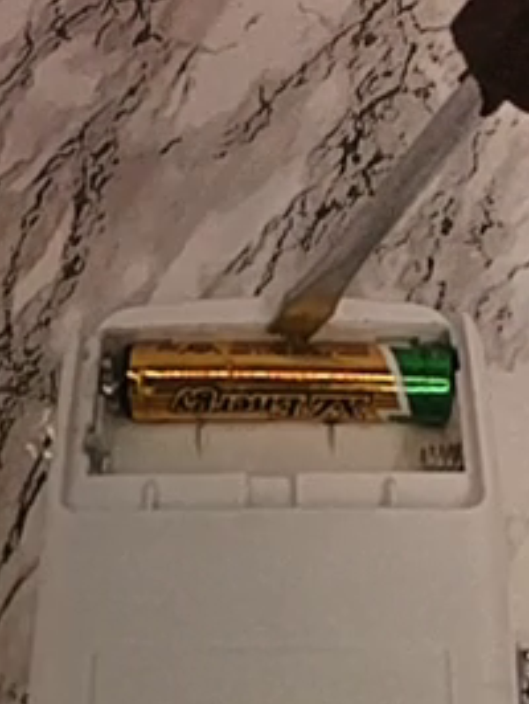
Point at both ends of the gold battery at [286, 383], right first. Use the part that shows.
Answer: [455, 390] and [117, 383]
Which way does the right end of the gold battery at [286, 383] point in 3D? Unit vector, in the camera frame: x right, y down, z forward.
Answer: [1.00, 0.02, -0.04]
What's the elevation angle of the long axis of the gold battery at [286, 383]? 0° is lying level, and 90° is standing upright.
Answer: 5°
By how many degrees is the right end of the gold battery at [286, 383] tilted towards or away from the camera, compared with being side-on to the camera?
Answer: towards the camera by 1°
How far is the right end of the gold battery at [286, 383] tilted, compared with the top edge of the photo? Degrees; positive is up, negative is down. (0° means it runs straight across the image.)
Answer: -1
